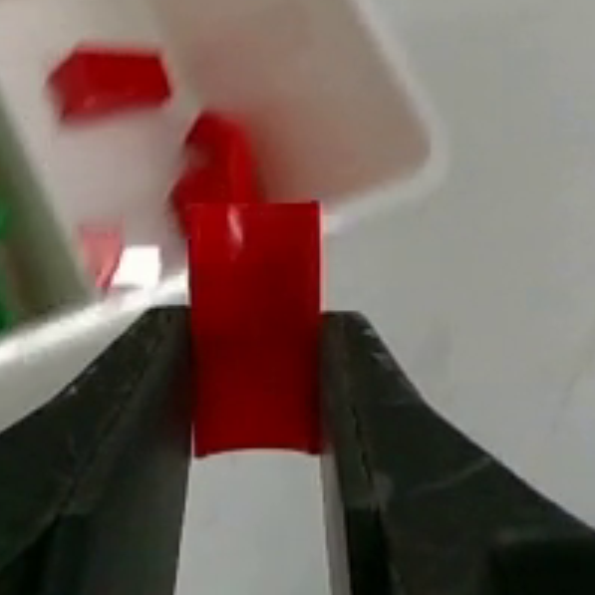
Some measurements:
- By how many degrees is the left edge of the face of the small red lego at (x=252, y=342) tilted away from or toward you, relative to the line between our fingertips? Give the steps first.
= Normal (right, down, forward): [0.00, 0.18, -0.98]
Line between the fingertips: [1.00, -0.01, -0.02]
Result: toward me by 1°
